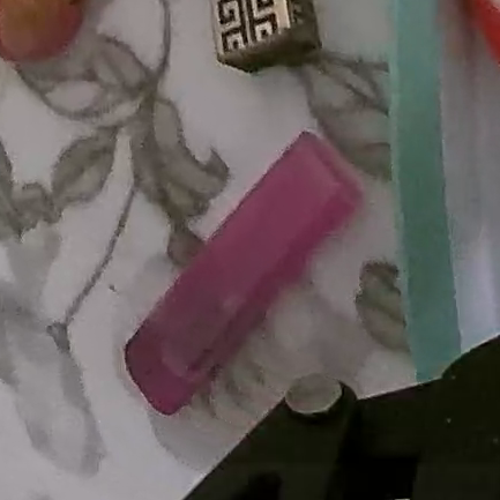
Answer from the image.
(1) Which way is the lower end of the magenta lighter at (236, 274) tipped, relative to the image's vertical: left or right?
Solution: left
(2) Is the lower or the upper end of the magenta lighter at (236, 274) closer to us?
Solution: upper
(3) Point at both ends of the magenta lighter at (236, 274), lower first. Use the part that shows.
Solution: (142, 395) and (338, 156)
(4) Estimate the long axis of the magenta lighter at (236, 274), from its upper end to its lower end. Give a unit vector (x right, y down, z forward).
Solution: x=-0.61, y=0.67, z=0.42
